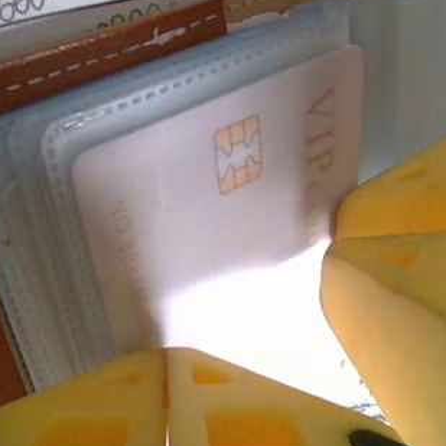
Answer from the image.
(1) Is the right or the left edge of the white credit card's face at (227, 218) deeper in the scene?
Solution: Right.
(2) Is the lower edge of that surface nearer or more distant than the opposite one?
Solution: More distant.
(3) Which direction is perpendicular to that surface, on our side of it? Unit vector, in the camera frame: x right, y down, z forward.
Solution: x=0.59, y=0.41, z=-0.69
